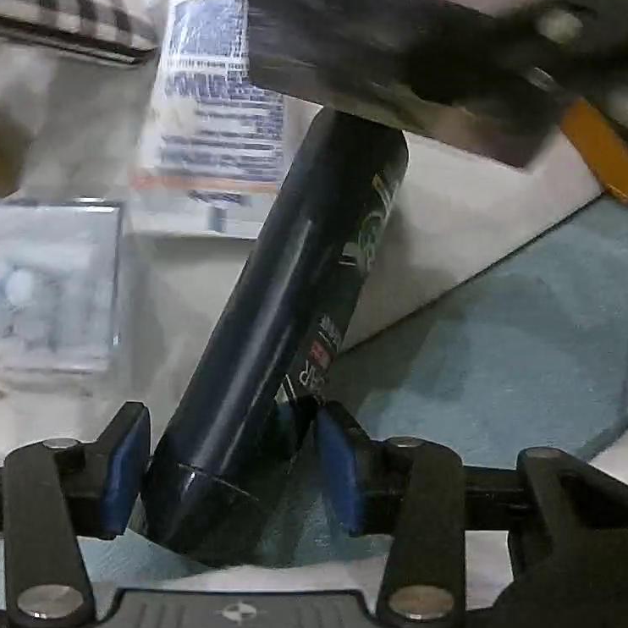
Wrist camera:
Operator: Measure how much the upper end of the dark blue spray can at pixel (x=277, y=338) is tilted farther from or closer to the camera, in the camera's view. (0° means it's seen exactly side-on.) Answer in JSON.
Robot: {"direction": "farther", "degrees": 18}
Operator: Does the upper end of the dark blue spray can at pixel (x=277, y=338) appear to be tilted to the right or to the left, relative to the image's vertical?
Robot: Right
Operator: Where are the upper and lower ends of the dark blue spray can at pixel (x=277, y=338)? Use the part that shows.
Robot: (x=371, y=119) and (x=177, y=554)
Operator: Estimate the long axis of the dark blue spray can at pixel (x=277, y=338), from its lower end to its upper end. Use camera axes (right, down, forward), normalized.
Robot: x=0.37, y=-0.87, z=0.33
